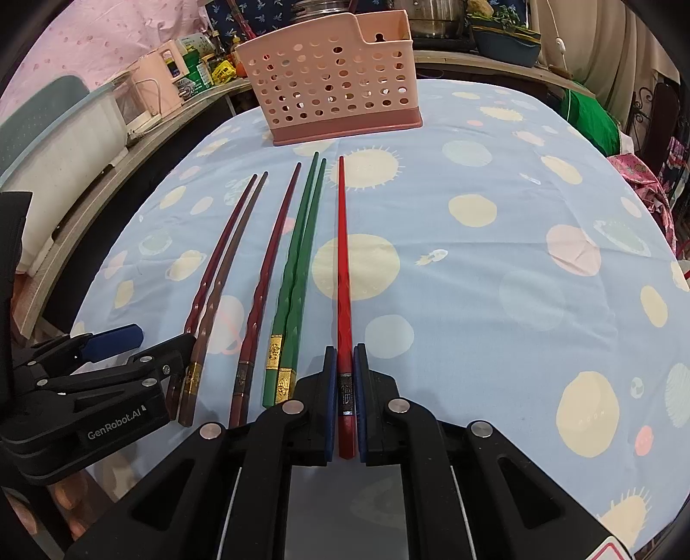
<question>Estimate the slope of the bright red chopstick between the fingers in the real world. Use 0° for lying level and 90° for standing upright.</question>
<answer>2 degrees</answer>
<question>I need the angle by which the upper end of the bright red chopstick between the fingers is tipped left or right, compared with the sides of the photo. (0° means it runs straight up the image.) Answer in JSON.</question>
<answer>{"direction": "left", "degrees": 1}</answer>
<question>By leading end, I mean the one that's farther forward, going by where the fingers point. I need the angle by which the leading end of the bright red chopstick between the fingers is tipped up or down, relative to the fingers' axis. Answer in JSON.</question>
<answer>{"direction": "up", "degrees": 39}</answer>
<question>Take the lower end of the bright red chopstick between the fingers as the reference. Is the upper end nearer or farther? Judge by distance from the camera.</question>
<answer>farther</answer>
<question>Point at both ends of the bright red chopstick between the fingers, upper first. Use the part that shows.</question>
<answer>column 341, row 156 and column 347, row 459</answer>
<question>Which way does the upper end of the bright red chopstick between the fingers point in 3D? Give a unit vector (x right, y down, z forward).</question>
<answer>x=-0.02, y=-0.78, z=0.62</answer>
